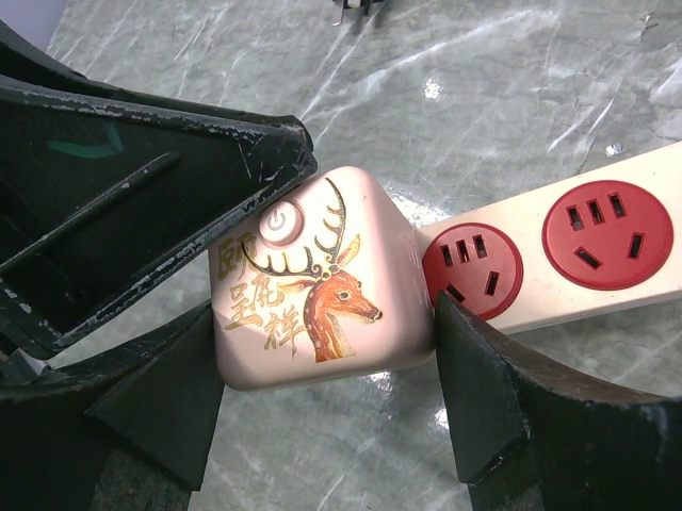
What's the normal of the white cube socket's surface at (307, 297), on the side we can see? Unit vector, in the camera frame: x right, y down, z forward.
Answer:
[-0.31, -0.14, -0.94]
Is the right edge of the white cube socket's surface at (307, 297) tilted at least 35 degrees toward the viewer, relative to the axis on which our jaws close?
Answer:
No
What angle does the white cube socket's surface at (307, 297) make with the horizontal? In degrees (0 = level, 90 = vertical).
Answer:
10 degrees
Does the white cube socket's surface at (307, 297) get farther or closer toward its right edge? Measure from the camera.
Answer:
Closer
